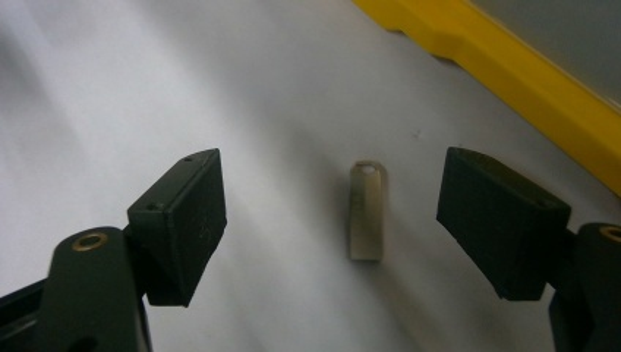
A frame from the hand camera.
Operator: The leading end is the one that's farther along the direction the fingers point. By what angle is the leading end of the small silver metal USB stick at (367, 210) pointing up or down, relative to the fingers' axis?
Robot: 59° up
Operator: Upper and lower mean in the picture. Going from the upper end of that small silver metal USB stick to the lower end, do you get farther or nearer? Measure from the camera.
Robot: nearer
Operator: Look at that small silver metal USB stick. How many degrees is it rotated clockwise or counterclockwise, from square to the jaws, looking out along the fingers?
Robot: 5° clockwise
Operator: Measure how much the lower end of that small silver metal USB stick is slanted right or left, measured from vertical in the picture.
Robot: 2° left
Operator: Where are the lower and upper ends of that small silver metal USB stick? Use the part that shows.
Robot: (364, 261) and (369, 161)
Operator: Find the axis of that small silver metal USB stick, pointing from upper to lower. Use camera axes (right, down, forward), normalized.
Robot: (-0.08, 0.97, -0.23)
